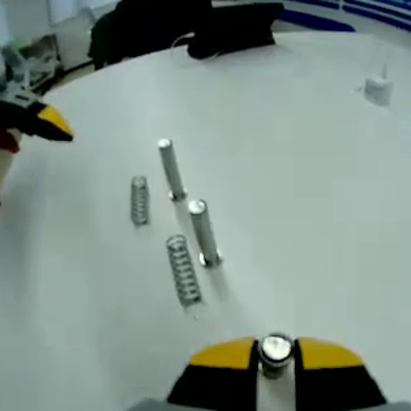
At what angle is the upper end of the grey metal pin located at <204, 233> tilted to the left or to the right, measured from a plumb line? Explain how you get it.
Ends: upper <195, 199>; lower <213, 266>
Axis, lower to upper (right, down, forward): (-0.16, -0.69, -0.71)
Up: (-0.15, -0.69, -0.71)
Result: 0 degrees.

